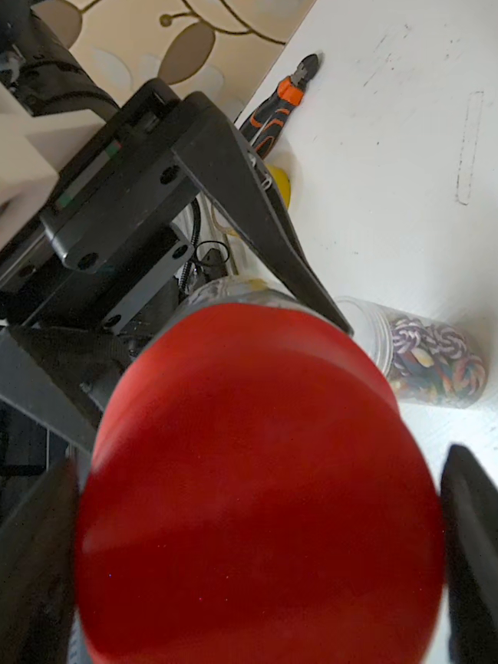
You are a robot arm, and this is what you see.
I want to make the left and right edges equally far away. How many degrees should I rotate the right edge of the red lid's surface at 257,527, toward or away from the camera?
turn it away from the camera by 1°
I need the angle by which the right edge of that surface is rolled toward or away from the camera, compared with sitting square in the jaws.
toward the camera by 2°
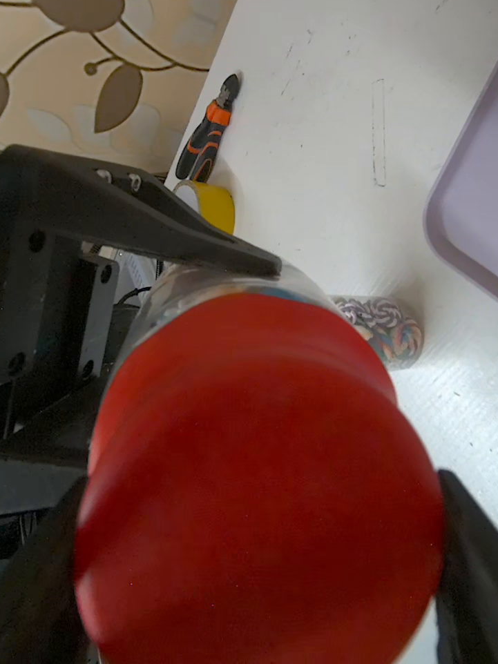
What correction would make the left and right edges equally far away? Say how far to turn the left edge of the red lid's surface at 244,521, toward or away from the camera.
turn it away from the camera by 6°
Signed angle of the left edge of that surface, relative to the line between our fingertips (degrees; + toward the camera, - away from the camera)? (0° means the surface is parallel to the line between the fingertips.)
6
